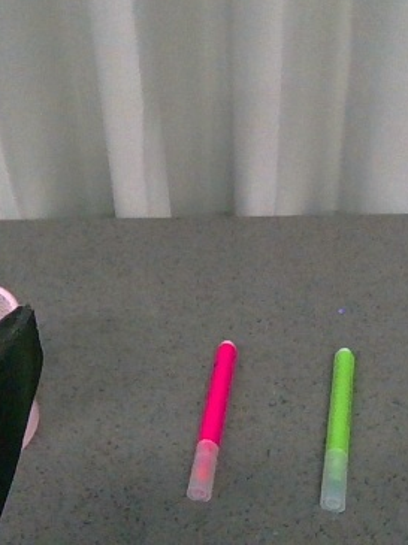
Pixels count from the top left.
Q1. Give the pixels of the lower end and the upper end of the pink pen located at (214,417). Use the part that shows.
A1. (196,500) and (229,341)

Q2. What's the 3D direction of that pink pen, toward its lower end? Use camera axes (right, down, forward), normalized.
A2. [-0.19, 0.64, -0.75]

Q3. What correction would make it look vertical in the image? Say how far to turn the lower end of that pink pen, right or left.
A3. Turn it 12° right.

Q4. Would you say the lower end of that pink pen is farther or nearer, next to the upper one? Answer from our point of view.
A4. Nearer.

